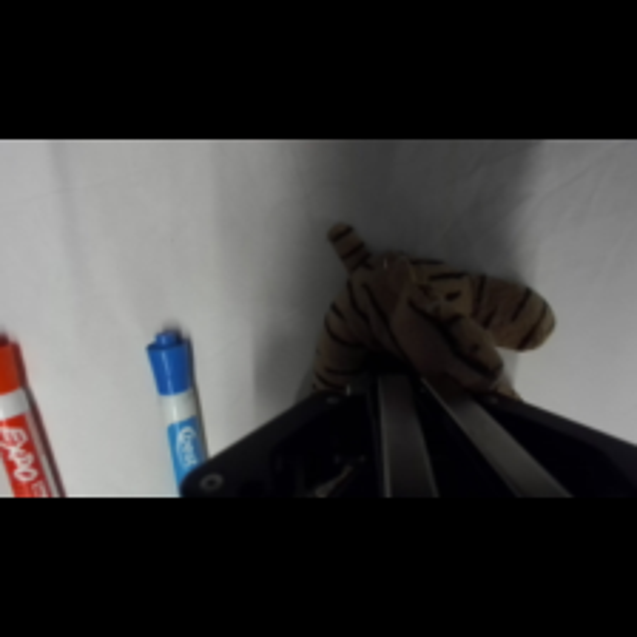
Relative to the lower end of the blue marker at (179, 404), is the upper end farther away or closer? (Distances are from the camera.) Closer
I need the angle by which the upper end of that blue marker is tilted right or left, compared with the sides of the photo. Left by 12 deg
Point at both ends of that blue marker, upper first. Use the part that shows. (164, 333) and (194, 480)
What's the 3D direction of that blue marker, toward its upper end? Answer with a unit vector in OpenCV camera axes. [-0.10, -0.98, -0.20]
